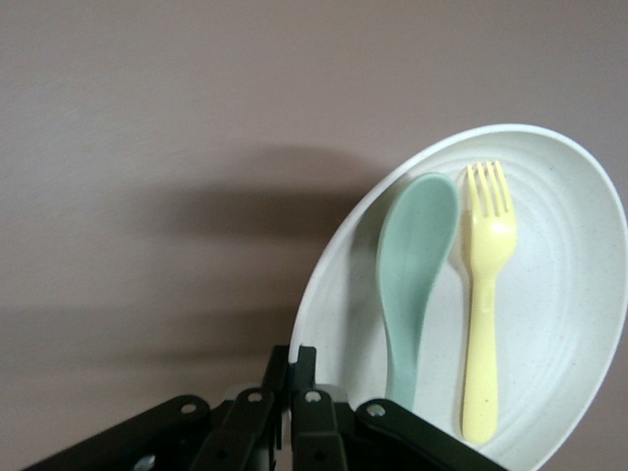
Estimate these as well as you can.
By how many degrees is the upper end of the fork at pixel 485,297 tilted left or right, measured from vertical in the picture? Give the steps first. Ends: upper 495,162; lower 474,442
Result: 4 degrees right
